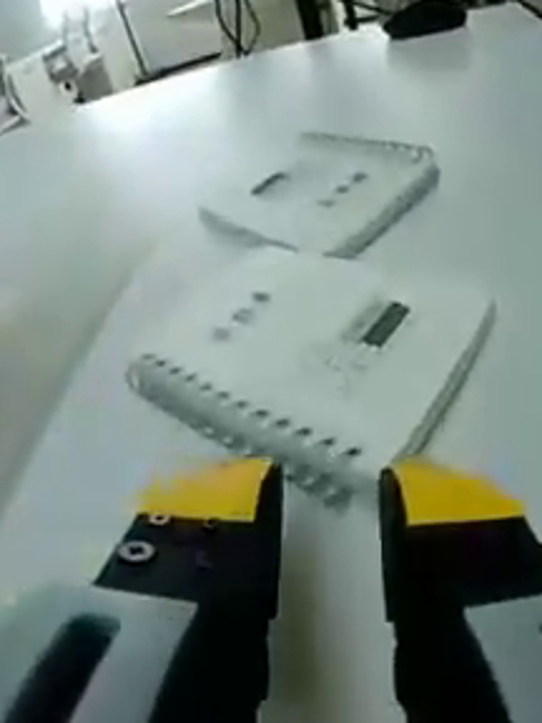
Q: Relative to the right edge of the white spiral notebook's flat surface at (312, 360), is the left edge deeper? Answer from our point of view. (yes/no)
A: Yes.
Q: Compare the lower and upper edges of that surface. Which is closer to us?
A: Lower.
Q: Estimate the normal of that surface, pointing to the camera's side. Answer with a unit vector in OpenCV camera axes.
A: [-0.32, -0.67, -0.67]
